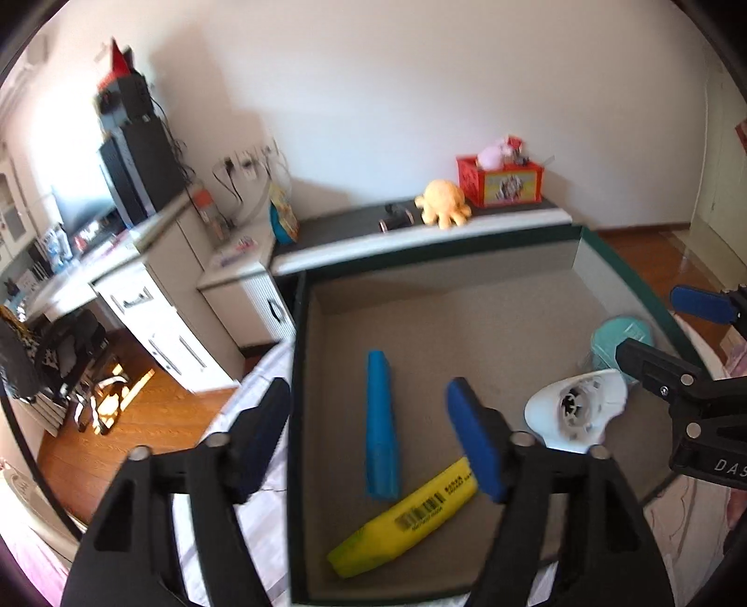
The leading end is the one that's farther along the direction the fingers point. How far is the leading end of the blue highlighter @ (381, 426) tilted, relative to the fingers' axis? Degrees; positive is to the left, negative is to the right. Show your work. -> Ends: upper (377, 350); lower (384, 502)
Axis, lower to upper (right, down, forward): [-0.04, -0.65, 0.76]
Fingers: [-0.03, -0.25, 0.97]
Result: 1
